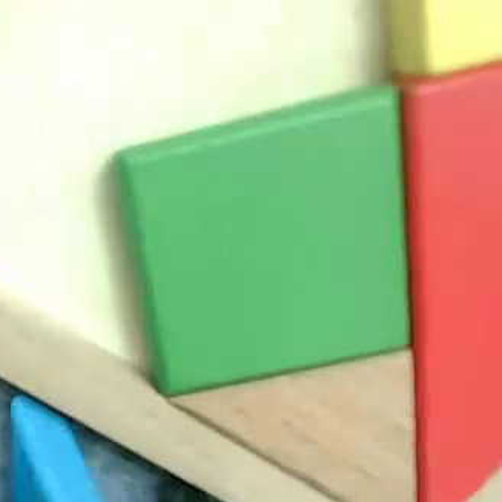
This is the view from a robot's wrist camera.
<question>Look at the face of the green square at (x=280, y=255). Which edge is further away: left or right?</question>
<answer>Right</answer>
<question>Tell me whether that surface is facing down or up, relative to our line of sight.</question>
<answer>Down</answer>
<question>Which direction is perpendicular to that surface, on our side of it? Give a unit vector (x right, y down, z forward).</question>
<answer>[0.27, 0.23, -0.93]</answer>
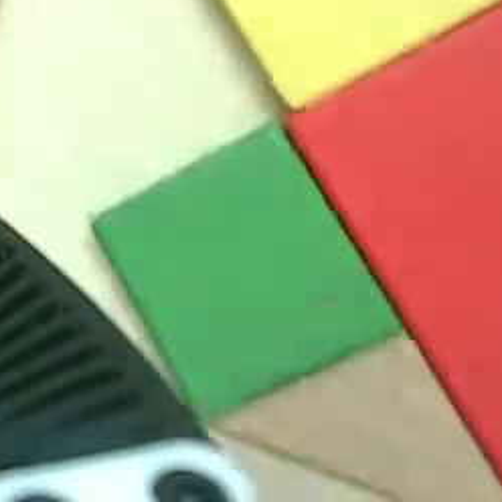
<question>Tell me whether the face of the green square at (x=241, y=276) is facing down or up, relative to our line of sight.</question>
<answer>Down</answer>
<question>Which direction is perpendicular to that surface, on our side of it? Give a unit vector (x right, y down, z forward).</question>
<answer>[0.04, 0.20, -0.98]</answer>
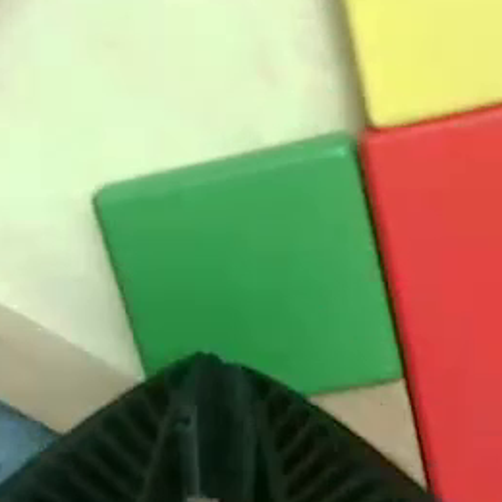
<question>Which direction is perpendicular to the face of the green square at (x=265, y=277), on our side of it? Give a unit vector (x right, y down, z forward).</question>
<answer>[-0.10, 0.32, -0.94]</answer>
